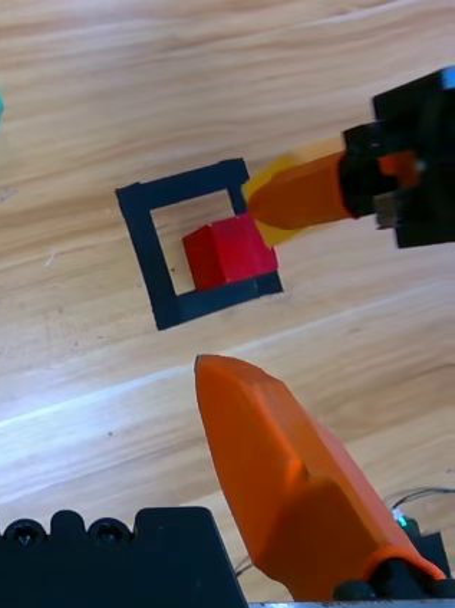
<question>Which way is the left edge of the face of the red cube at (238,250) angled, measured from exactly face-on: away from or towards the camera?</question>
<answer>Towards.</answer>
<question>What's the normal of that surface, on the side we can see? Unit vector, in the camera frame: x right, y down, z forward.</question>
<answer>x=0.50, y=-0.05, z=-0.86</answer>
